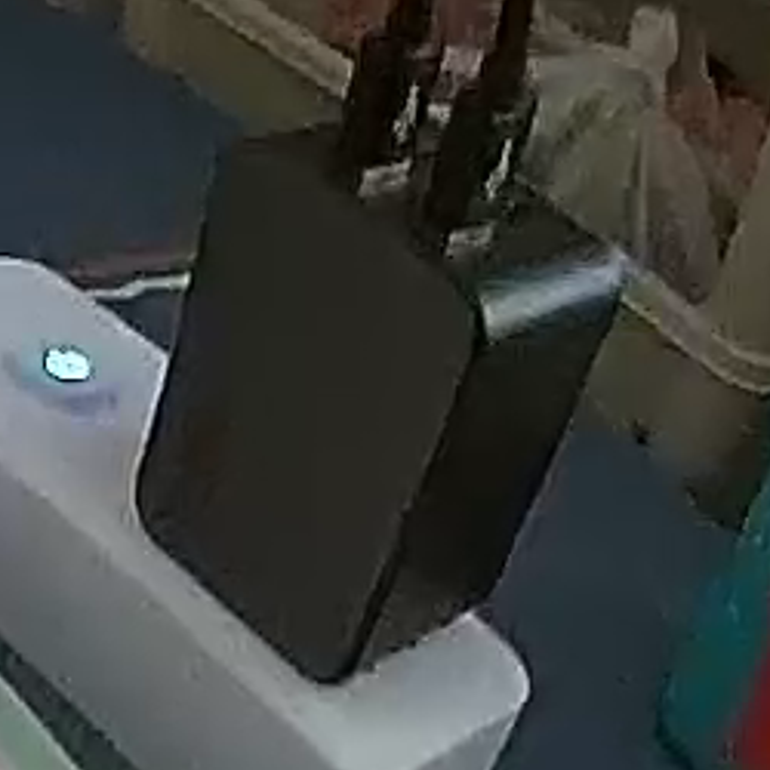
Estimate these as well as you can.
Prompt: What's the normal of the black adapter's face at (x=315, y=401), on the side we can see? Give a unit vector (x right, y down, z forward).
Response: (-0.52, 0.27, -0.81)

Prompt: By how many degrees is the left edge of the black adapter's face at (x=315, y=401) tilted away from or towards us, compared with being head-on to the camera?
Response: Away from us by 35°.

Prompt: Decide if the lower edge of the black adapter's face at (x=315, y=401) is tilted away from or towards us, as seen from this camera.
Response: Away from us.

